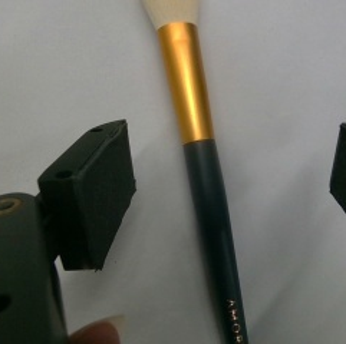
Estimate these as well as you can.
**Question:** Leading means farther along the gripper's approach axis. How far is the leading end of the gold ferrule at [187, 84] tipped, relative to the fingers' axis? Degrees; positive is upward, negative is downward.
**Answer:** 70

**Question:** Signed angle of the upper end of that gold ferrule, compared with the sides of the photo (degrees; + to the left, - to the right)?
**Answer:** 11

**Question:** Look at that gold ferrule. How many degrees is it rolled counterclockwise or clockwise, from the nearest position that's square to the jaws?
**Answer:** 12 degrees counterclockwise

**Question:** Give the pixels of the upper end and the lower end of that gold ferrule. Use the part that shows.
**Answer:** [175, 22] and [198, 141]

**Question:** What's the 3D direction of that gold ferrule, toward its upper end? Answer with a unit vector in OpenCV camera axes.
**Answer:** (-0.18, -0.98, 0.06)

